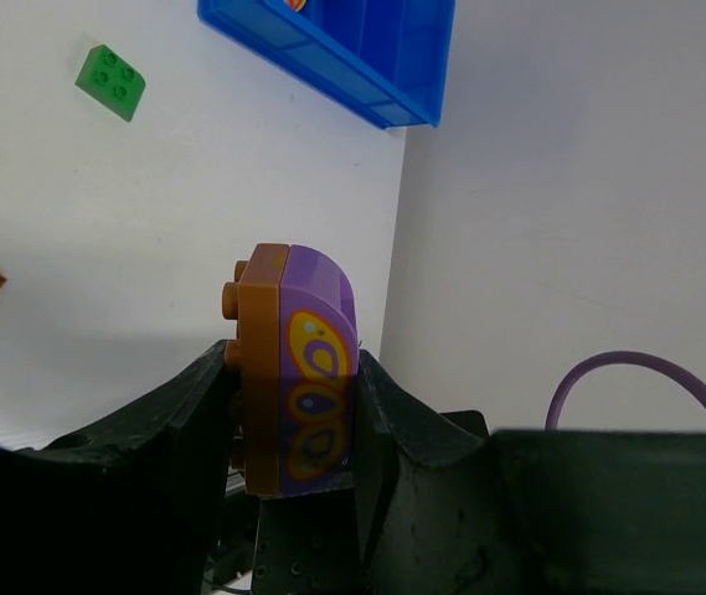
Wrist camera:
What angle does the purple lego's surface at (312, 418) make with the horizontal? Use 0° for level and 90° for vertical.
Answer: 50°.
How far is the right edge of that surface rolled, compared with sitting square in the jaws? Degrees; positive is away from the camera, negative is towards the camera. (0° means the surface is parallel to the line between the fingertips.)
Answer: 3
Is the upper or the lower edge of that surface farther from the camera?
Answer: The lower edge.
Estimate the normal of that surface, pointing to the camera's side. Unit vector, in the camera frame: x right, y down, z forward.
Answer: x=0.13, y=0.40, z=-0.91
